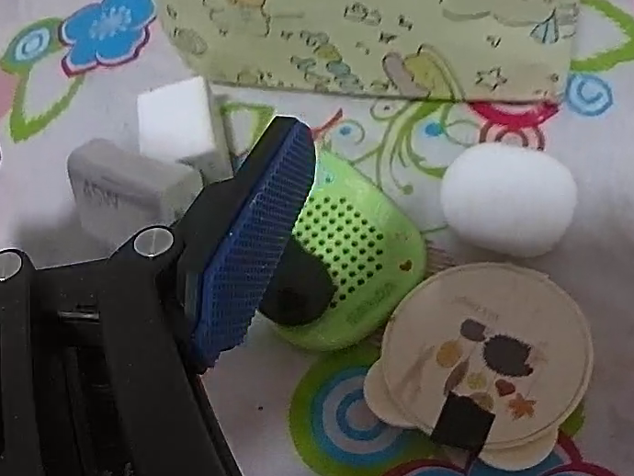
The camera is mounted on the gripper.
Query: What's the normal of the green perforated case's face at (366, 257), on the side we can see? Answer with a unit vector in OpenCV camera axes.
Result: (-0.23, -0.43, -0.87)
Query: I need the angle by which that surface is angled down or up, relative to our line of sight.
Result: 24° up.
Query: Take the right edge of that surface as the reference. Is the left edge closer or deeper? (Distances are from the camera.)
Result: Deeper.
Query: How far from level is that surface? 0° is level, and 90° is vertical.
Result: 1°.
